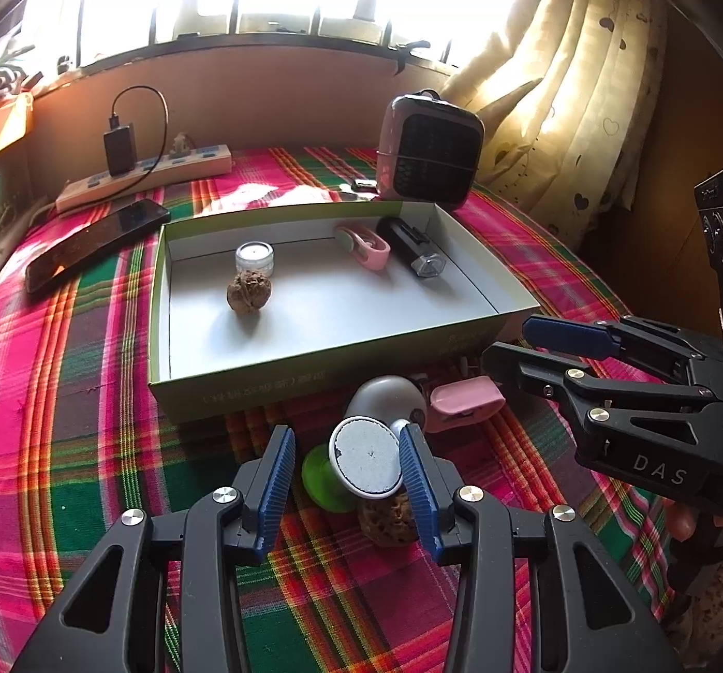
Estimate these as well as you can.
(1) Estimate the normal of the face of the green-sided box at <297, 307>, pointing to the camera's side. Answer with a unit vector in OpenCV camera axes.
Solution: [0.19, -0.65, -0.73]
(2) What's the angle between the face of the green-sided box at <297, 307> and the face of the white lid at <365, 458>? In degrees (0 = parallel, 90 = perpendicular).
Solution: 8 deg
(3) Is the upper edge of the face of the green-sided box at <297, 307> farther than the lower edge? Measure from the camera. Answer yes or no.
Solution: yes
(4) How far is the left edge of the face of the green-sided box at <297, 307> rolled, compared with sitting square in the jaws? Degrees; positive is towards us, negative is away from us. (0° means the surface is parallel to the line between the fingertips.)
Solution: 8
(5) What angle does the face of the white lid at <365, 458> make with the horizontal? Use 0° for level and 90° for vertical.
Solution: 8 deg
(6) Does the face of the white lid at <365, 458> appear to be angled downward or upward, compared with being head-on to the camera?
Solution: up
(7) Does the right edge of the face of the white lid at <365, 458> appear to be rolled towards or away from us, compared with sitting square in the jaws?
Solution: away
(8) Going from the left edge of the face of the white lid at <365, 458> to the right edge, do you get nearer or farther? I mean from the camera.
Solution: farther
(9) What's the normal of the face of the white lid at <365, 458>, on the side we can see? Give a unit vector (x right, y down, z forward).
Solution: [0.32, -0.65, -0.69]
